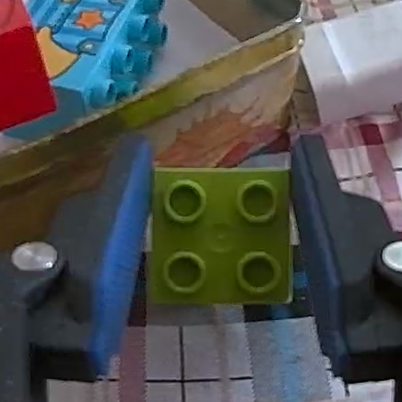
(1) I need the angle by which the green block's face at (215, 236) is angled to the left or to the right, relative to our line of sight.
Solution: To the left by 5 deg.
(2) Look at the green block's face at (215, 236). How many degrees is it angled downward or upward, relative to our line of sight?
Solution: Downward by 9 deg.
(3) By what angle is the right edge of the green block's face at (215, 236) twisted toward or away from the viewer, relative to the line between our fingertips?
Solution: Toward the viewer by 5 deg.
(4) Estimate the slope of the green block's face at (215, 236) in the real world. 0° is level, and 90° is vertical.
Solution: 37 deg.
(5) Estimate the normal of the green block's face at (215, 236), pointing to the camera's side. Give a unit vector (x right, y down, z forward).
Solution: x=-0.11, y=0.09, z=-0.99
